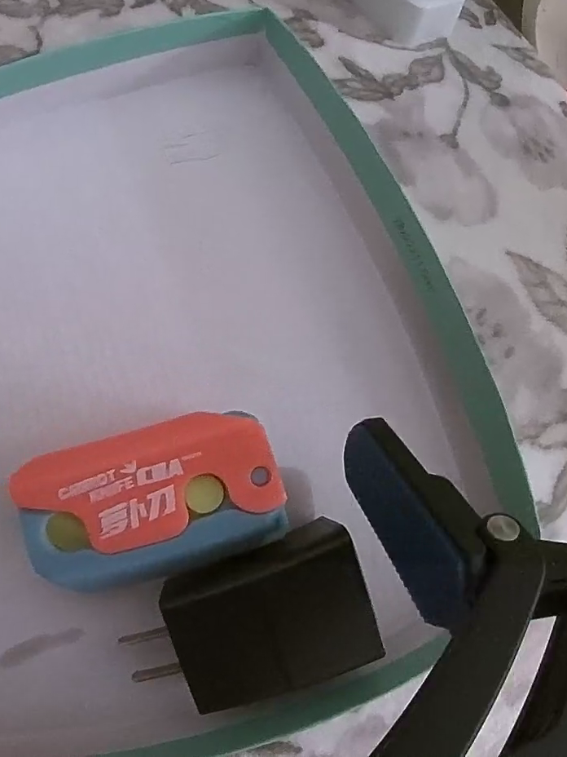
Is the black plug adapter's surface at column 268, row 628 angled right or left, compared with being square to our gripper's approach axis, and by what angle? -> Left by 10°.
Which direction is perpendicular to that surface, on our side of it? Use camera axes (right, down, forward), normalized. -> [0.15, -0.16, -0.98]
